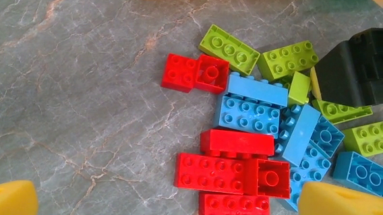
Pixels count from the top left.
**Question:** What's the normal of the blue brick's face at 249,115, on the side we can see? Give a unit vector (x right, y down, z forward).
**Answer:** [0.21, -0.25, -0.95]

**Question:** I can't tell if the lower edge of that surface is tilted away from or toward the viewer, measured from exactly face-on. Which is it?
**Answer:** toward the viewer

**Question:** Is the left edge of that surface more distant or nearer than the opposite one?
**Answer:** nearer

